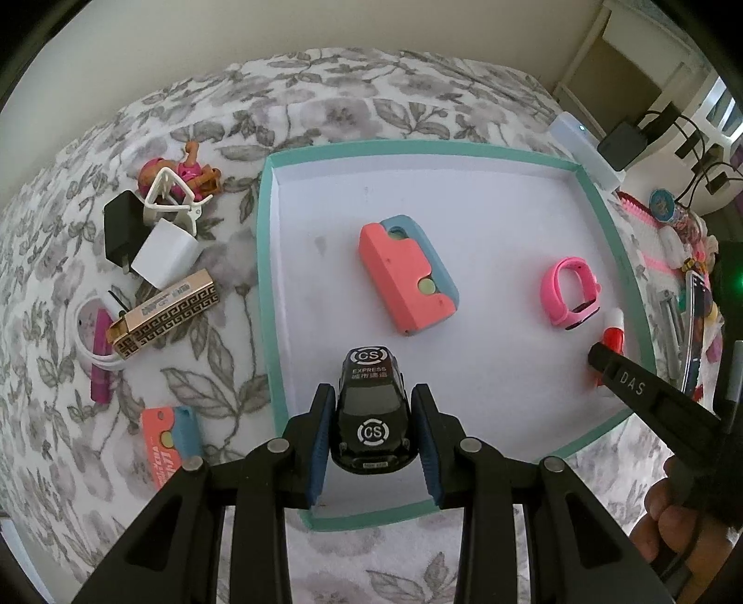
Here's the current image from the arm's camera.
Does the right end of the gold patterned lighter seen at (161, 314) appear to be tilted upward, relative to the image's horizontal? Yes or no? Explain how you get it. Ends: right (213, 283); left (112, 349)
Result: yes
